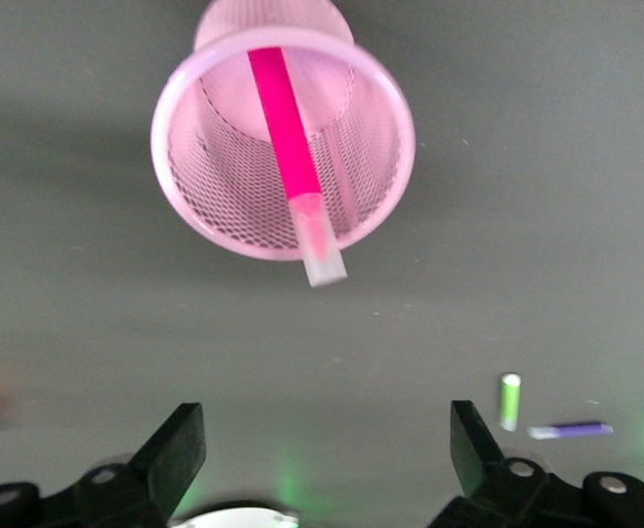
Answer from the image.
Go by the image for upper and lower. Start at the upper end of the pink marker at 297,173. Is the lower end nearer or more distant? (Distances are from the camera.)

Nearer

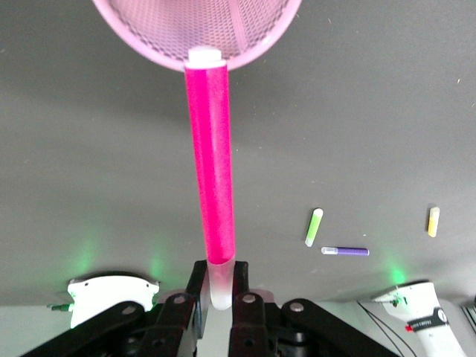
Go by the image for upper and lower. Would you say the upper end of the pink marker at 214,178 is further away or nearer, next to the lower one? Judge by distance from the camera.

Nearer

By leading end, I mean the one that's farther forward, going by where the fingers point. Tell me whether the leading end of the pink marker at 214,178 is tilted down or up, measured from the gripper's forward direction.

Down

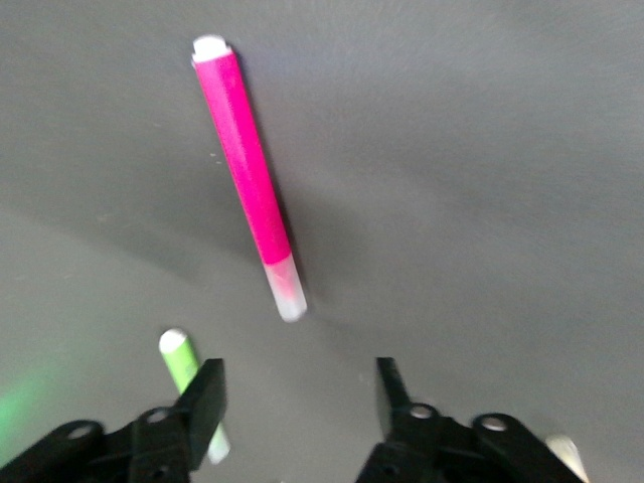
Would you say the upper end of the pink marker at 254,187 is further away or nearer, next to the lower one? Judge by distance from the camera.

Nearer

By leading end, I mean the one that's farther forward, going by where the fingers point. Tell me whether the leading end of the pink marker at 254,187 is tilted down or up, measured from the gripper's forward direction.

Down

